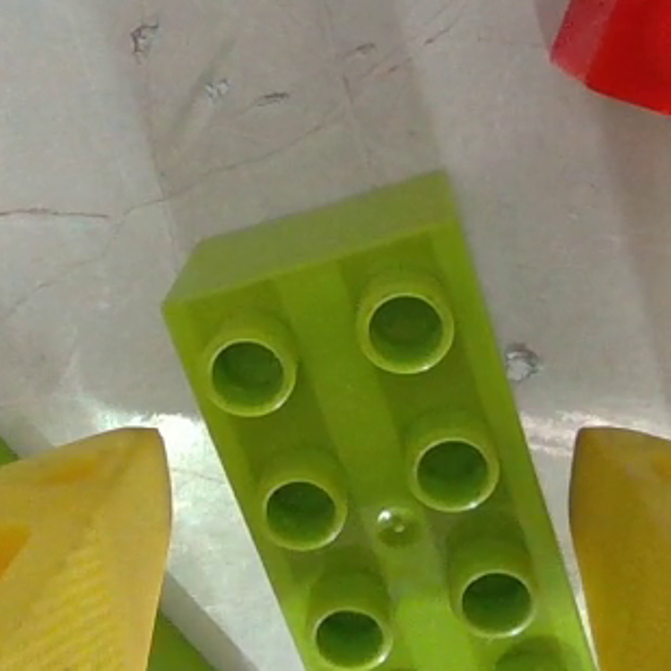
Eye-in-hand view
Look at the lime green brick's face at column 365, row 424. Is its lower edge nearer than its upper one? Nope.
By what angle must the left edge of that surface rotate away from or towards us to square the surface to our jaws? 0°.
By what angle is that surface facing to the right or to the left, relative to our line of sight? 0°.
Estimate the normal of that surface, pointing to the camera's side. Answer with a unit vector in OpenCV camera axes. (-0.03, 0.44, -0.90)
